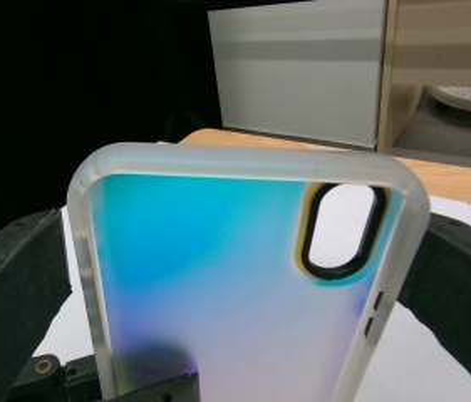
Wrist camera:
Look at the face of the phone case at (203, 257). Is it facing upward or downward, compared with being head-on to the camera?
Downward
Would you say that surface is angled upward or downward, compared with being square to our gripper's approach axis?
Downward
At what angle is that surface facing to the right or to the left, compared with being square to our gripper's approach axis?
0 deg
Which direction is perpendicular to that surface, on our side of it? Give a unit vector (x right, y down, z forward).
[0.10, 0.53, -0.84]
